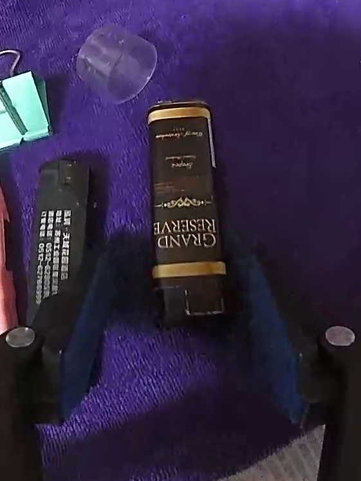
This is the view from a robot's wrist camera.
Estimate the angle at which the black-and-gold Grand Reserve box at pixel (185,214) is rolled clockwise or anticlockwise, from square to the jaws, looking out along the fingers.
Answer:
anticlockwise by 3°
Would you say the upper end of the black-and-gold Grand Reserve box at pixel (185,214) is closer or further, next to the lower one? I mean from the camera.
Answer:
further
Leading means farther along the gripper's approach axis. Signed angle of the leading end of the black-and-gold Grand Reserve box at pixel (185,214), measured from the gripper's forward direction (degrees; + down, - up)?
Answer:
-50
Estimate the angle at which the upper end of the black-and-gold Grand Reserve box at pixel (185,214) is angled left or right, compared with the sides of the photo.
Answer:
left by 3°
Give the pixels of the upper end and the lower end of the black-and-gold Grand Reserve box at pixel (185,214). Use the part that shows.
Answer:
(179,102) and (191,326)
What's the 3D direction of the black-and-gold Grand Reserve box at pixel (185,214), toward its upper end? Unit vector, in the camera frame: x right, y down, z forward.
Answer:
x=-0.05, y=-0.97, z=0.22
